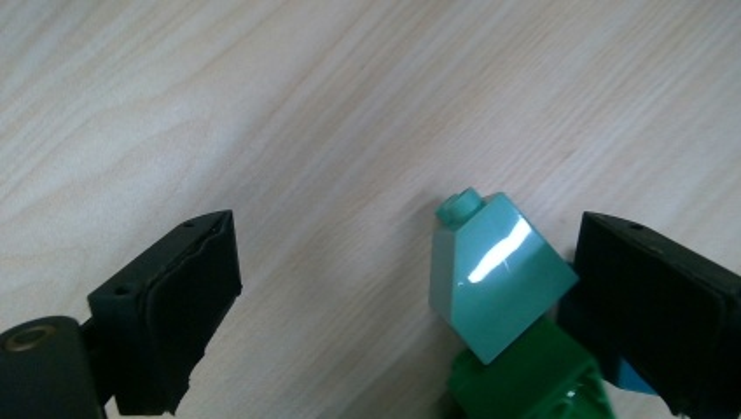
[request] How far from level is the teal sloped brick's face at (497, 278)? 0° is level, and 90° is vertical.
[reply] 1 degree.
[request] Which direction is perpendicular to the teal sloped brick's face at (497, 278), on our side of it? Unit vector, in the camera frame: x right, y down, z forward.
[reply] (0.00, -0.07, -1.00)
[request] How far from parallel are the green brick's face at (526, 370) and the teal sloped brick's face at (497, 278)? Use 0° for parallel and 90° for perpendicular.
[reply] 37 degrees.
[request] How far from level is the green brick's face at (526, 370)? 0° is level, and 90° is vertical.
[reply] 38 degrees.
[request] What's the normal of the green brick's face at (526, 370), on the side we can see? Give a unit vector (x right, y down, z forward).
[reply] (-0.47, -0.43, -0.77)
